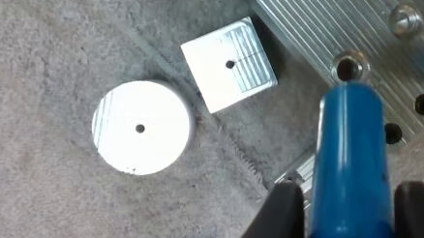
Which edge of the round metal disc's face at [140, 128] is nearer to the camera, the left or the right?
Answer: right
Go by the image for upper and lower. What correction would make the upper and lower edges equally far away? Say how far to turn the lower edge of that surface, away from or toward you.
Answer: turn it 8° toward me
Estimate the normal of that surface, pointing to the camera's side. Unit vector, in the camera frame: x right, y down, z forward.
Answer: [-0.10, 0.12, -0.99]
